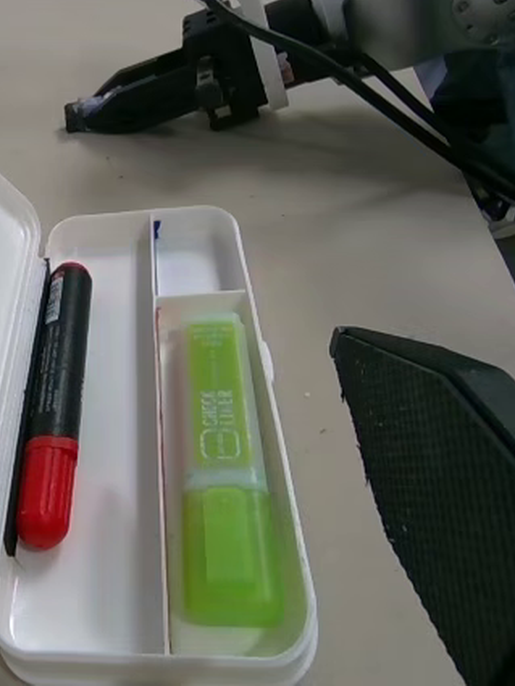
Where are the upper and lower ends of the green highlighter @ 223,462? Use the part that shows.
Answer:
211,314 and 236,627
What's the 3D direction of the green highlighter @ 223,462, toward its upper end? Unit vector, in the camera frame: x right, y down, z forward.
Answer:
x=-0.10, y=-0.71, z=0.69
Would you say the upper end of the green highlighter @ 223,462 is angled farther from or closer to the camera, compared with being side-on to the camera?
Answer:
Farther from the camera.
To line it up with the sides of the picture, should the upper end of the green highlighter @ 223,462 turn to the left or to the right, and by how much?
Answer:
Turn it 5° to the right.
